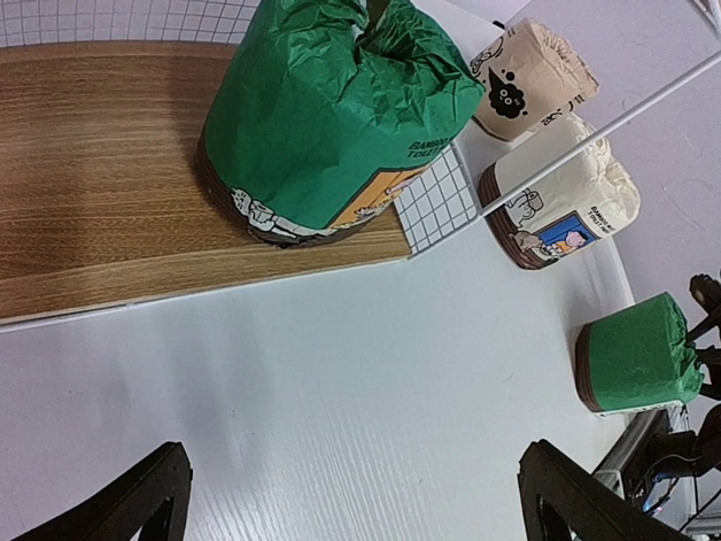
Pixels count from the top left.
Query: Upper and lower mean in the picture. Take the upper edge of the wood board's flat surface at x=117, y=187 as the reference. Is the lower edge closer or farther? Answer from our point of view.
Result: Closer.
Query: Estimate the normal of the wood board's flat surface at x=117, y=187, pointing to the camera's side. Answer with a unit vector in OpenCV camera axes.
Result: (0.51, -0.33, -0.80)
